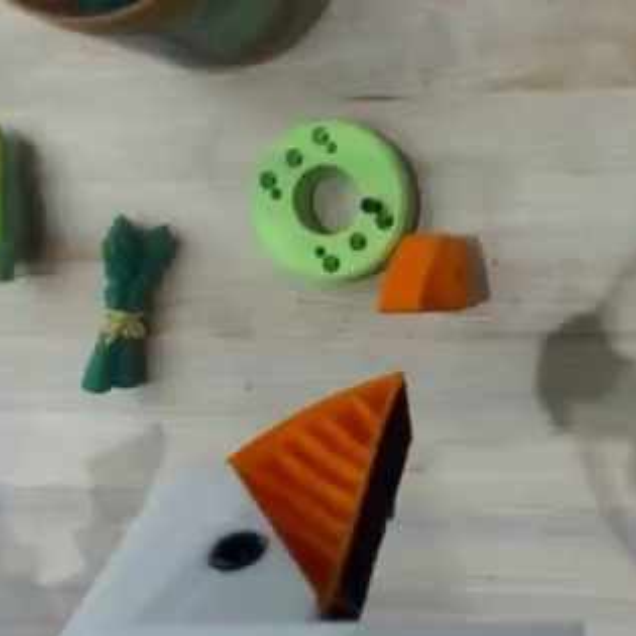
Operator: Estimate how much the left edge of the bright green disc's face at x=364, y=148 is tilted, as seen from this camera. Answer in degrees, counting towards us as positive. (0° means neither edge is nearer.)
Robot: -22
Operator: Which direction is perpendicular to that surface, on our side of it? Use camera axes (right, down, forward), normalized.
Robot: x=-0.43, y=0.03, z=-0.90
